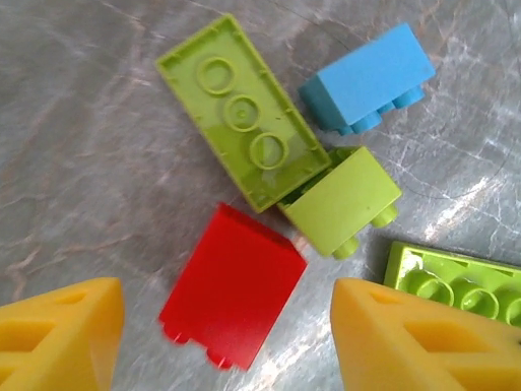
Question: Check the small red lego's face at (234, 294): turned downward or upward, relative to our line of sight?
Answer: Down

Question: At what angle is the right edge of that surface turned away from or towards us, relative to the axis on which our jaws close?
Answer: Away by 1°

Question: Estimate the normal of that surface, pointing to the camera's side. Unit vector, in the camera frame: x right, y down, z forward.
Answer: x=0.09, y=0.12, z=-0.99

